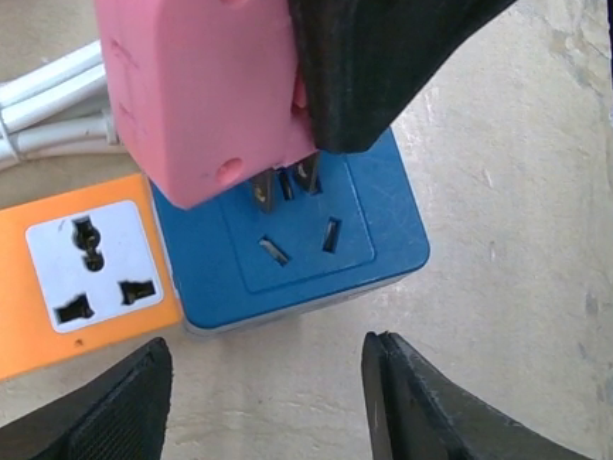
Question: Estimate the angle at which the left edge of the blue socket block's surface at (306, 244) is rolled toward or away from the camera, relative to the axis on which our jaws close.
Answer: Toward the camera by 11°.

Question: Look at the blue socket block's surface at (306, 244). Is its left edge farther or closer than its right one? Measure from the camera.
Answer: Closer.

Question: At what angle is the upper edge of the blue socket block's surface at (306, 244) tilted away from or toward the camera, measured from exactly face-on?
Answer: Away from the camera by 7°.

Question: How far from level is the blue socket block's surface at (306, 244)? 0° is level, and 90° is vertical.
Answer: 2°.

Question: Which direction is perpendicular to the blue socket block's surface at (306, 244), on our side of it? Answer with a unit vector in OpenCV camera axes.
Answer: [0.20, -0.15, -0.97]

